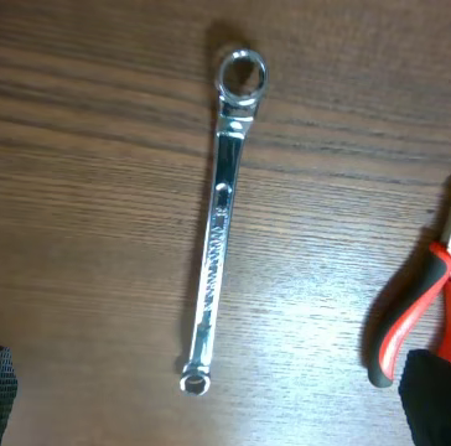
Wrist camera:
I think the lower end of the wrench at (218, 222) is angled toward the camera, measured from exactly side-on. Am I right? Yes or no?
no
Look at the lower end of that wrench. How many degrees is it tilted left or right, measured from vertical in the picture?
left by 8 deg
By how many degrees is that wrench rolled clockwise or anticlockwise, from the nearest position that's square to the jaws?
clockwise by 7 deg
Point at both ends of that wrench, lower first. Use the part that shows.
(193, 394) and (243, 48)
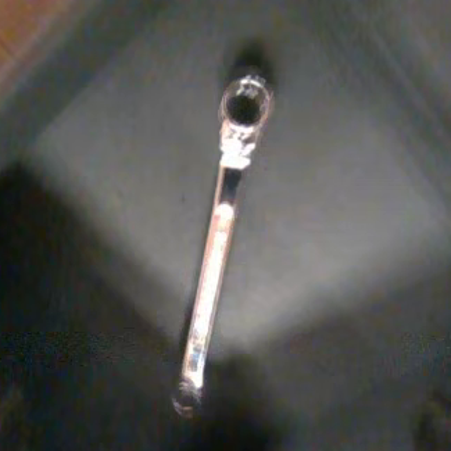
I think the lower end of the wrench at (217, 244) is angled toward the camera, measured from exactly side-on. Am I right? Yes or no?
no
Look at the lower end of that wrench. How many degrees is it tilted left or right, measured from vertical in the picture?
left by 11 deg
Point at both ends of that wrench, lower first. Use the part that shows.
(184, 417) and (251, 71)
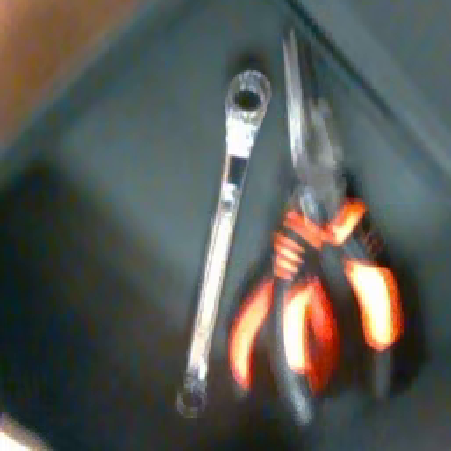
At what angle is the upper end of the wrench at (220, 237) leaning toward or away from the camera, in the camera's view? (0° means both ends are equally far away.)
toward the camera by 24 deg
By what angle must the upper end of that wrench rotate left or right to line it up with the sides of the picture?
turn it left by 11 deg
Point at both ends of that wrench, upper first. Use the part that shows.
(253, 70) and (186, 416)
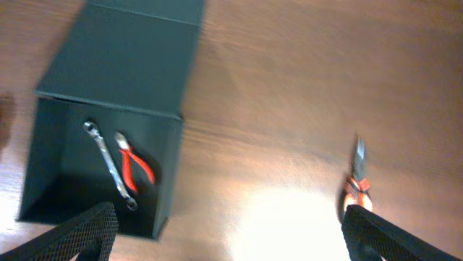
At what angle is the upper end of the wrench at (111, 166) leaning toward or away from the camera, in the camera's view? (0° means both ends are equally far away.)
0 deg
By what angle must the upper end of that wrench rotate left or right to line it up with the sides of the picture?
turn it right by 26 deg
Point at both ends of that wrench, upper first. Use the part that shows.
(89, 120) and (133, 211)
